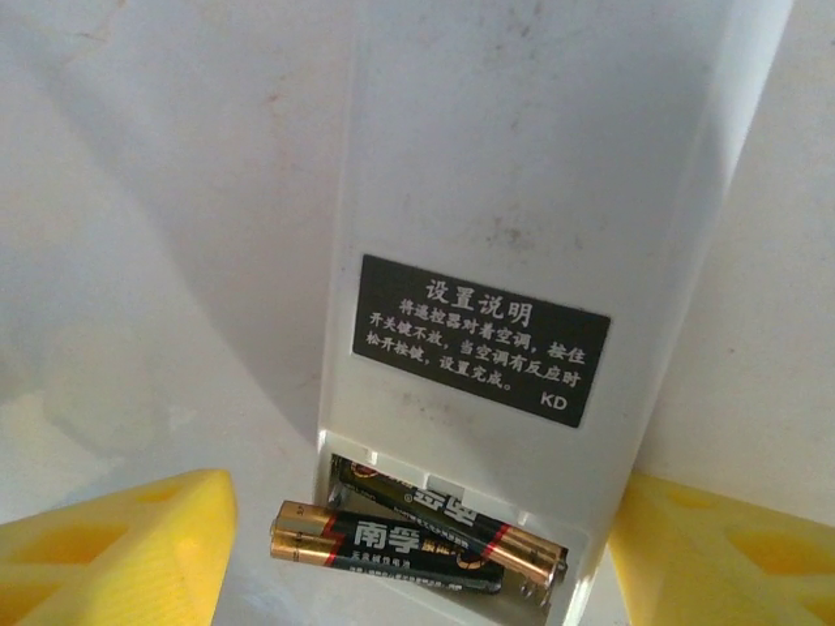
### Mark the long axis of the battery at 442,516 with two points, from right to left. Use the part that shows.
564,573 and 331,463

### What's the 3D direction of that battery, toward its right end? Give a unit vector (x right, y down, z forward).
[0.89, 0.29, -0.35]

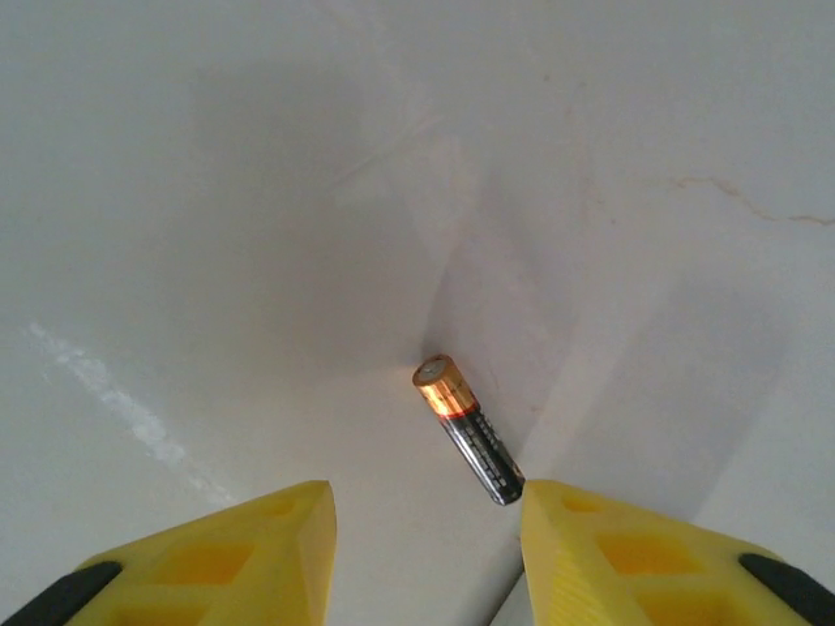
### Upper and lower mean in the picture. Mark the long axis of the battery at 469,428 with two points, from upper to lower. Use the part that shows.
424,361 and 517,500

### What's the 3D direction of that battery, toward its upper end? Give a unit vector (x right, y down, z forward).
[-0.49, -0.76, -0.42]

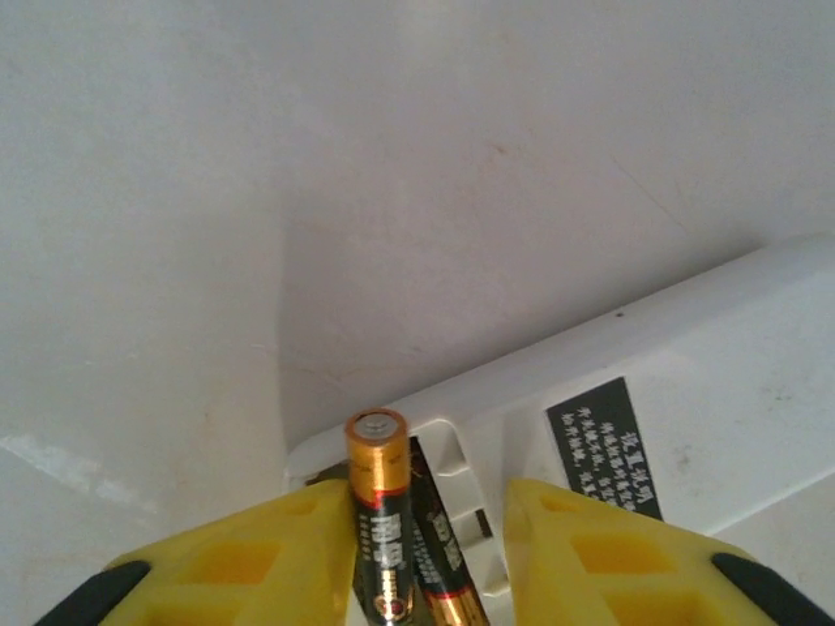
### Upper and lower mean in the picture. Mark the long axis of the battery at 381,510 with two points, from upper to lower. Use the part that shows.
373,408 and 390,625

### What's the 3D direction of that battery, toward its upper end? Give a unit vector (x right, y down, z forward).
[-0.04, -0.95, -0.32]

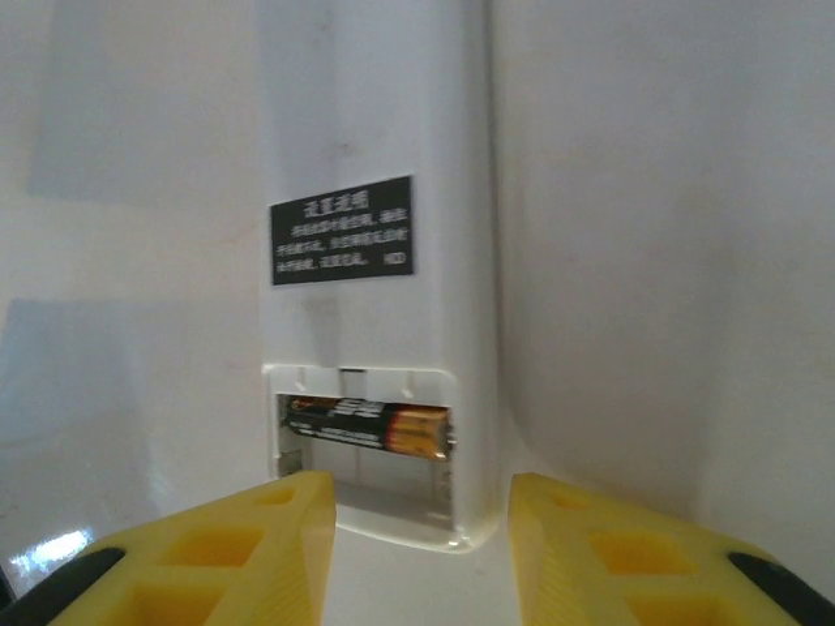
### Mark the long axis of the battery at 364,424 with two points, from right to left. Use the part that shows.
452,435 and 275,413

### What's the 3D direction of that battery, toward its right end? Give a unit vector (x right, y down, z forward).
[0.81, -0.03, -0.58]

